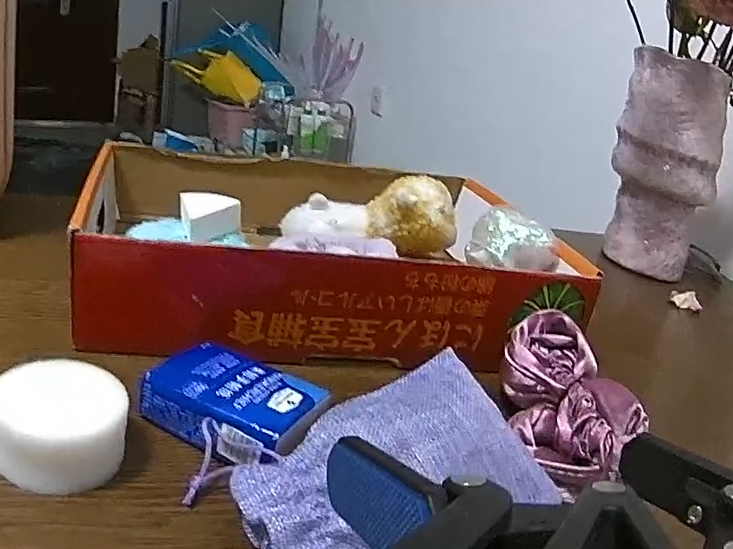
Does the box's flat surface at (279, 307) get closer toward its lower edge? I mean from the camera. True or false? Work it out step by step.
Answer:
Normal (right, down, forward): x=0.27, y=0.44, z=-0.86
Result: False
